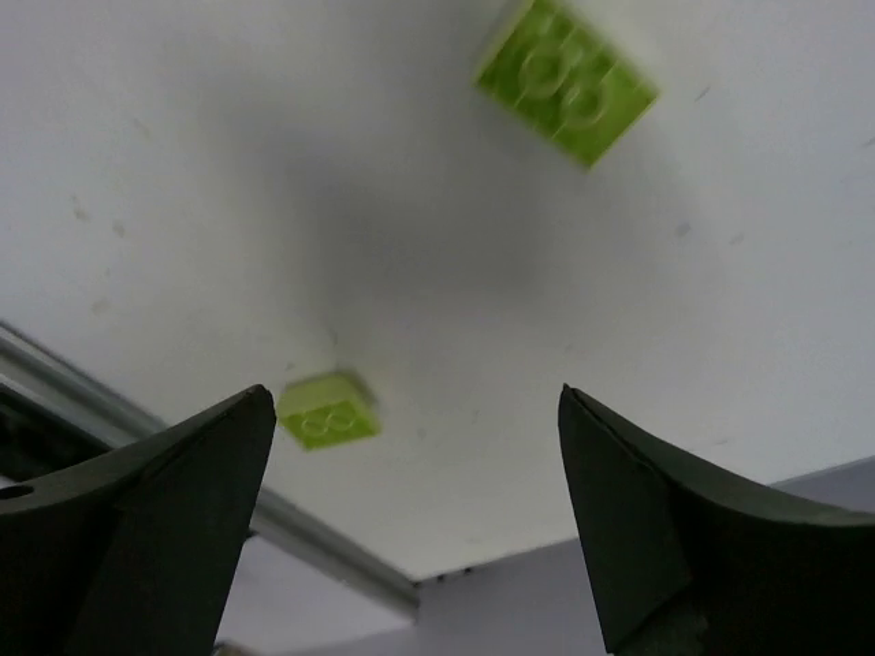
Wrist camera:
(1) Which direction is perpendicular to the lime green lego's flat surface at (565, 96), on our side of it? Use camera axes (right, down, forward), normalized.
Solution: [-0.08, 0.57, -0.82]
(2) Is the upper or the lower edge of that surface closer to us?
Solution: Upper.
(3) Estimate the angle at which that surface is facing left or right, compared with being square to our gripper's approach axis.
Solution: Left by 4°.
